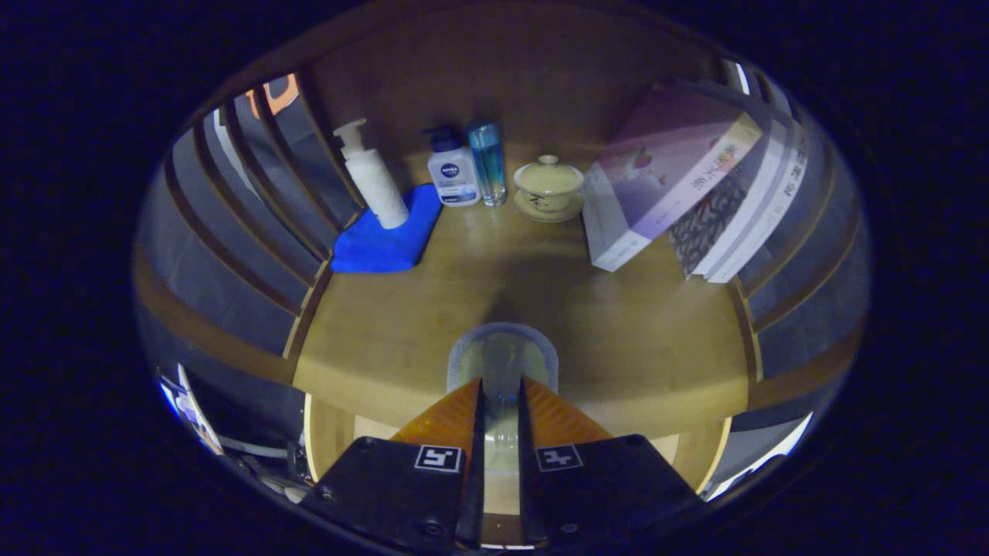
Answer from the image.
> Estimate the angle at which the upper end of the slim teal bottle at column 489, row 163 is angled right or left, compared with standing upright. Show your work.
Ends: upper column 481, row 121; lower column 496, row 206
Axis, lower to upper (right, down, forward): (-0.11, -0.44, -0.89)
Up: (-0.14, -0.54, -0.83)
Result: right by 1 degree
